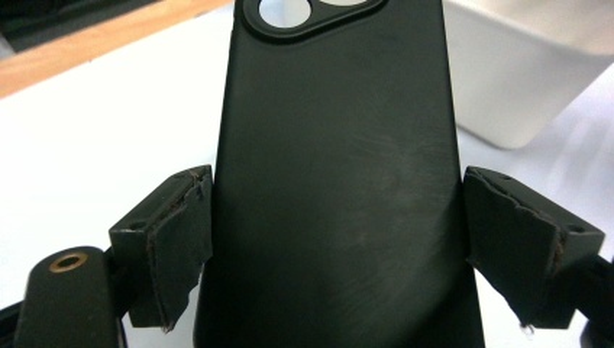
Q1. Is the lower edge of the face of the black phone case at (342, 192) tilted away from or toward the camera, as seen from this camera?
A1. Toward the camera.

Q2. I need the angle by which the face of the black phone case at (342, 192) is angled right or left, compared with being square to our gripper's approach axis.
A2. 1° left.

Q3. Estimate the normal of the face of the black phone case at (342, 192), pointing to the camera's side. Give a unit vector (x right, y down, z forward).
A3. x=-0.01, y=-0.22, z=-0.98

